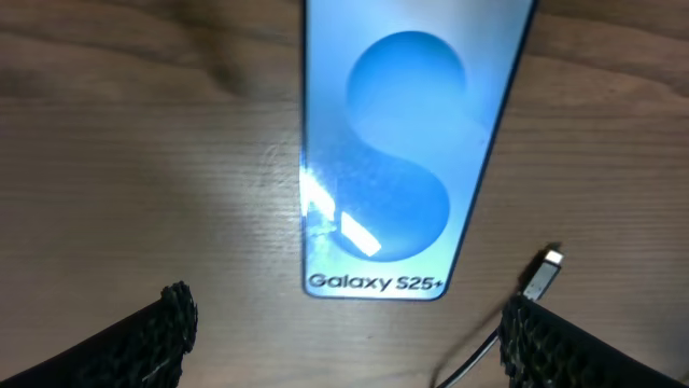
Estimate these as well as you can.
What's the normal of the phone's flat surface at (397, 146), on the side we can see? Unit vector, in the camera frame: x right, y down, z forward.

(0.03, 0.54, -0.84)

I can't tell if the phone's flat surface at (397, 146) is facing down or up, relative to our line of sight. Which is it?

Down

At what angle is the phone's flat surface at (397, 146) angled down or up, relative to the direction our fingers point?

Down by 7°

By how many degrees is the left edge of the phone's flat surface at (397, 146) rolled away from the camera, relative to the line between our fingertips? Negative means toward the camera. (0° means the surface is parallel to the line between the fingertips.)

-2

